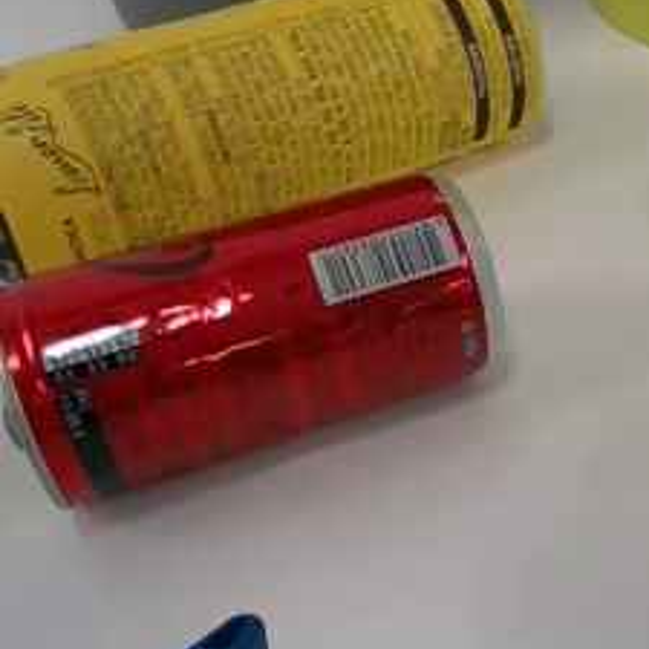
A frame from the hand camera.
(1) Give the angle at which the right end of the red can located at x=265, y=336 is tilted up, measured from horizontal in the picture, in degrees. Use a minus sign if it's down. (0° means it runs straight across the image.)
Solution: 18
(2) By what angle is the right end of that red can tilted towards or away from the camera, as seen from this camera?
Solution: away by 3 deg
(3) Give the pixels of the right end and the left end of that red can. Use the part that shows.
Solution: x=492, y=262 and x=5, y=420
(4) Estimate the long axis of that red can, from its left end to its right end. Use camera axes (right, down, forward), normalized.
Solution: [0.94, -0.32, 0.10]
